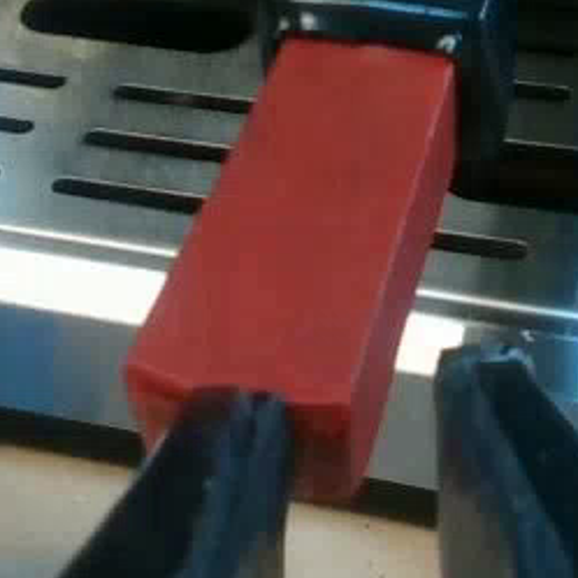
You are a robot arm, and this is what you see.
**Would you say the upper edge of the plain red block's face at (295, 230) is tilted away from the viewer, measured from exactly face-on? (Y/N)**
Y

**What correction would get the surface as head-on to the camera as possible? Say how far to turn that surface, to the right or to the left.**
turn it 9° to the right

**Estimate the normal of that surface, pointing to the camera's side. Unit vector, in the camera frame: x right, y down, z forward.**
(-0.11, -0.67, -0.74)

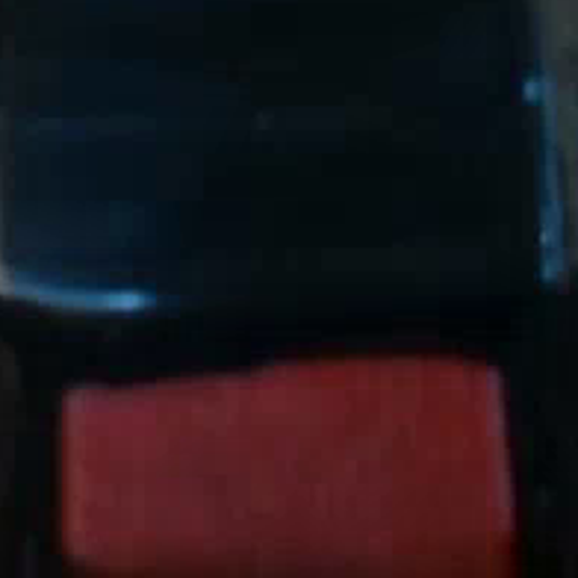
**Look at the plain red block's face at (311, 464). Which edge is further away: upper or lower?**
the lower edge

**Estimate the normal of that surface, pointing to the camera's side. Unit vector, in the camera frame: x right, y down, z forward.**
(0.02, 0.18, -0.98)

